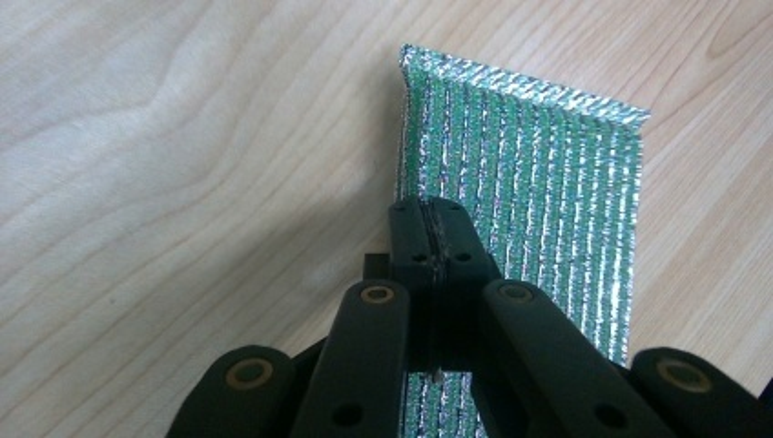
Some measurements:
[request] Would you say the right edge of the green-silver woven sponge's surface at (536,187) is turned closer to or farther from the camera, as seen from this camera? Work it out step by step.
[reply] Normal (right, down, forward): x=0.16, y=0.05, z=-0.99
Result: farther
